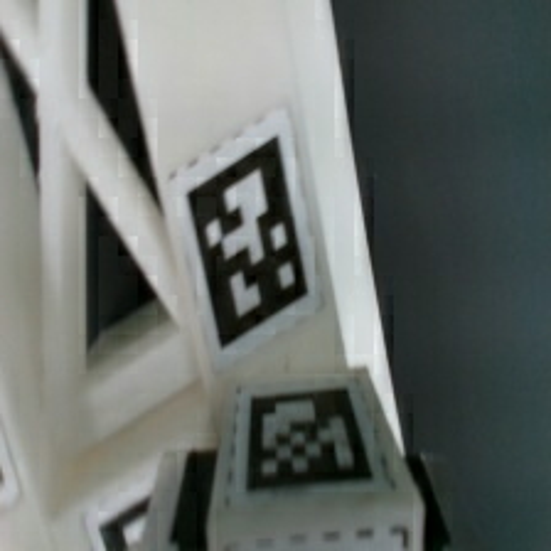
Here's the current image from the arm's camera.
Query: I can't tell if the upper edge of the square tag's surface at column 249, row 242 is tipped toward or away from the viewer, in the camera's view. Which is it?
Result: Toward
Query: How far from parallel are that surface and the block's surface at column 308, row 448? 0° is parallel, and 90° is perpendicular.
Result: 86 deg
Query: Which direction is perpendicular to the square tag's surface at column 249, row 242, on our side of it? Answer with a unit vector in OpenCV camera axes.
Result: x=0.03, y=0.23, z=-0.97
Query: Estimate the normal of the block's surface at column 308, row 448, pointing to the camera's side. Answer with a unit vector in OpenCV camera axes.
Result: x=-0.02, y=-0.95, z=-0.30
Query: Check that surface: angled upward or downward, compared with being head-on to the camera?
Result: Up
